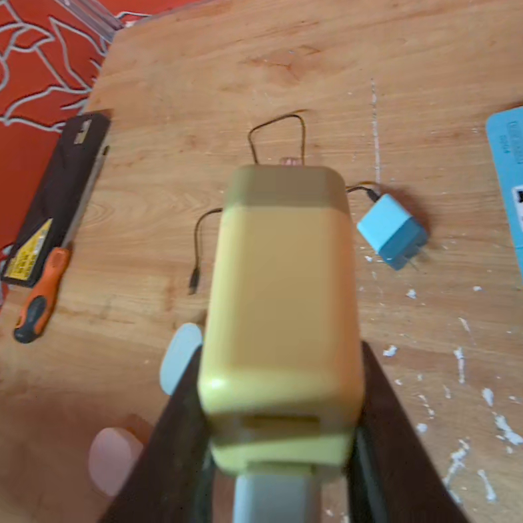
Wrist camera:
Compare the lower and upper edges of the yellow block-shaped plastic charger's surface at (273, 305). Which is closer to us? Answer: Lower
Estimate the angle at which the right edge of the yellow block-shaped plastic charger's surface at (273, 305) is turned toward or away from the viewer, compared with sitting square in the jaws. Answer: 4° toward
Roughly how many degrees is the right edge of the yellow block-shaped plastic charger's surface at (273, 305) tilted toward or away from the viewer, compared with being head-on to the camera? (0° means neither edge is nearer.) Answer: 5° toward
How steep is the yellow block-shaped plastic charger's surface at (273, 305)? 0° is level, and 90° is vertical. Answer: 27°
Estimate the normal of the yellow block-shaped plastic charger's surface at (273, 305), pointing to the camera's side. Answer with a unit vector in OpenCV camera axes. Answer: [-0.10, -0.41, -0.91]
